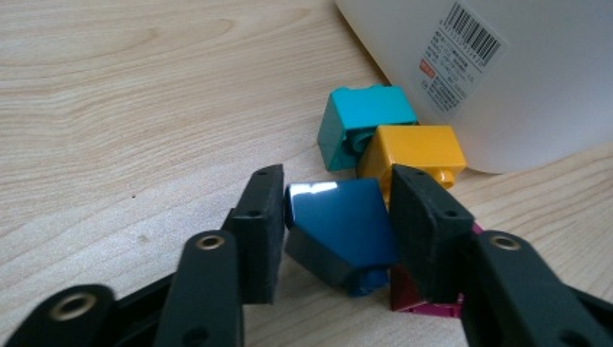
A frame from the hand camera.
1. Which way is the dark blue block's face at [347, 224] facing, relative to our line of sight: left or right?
Right
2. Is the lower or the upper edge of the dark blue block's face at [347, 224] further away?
The upper edge
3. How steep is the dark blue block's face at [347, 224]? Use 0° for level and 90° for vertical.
2 degrees
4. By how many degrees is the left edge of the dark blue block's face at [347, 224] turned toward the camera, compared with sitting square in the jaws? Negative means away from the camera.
8
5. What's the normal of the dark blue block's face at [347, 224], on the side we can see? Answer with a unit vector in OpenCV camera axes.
(0.14, -0.52, -0.84)
